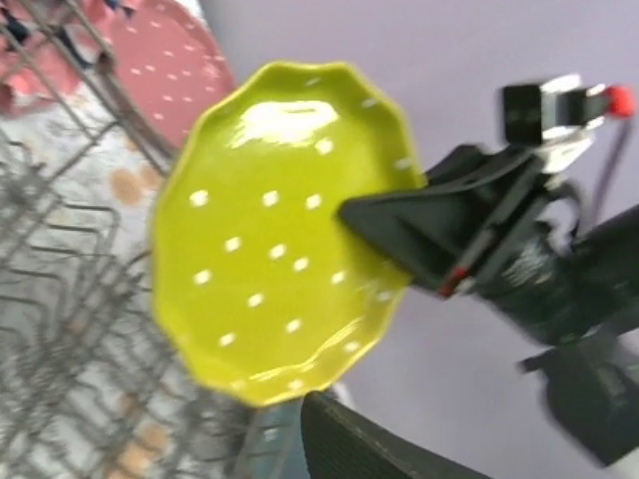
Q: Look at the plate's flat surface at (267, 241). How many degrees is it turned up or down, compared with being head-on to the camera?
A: down by 9 degrees
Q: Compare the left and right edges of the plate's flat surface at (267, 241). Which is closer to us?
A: the left edge
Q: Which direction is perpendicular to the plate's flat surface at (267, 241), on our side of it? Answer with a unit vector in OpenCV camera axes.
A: [0.63, 0.13, -0.76]
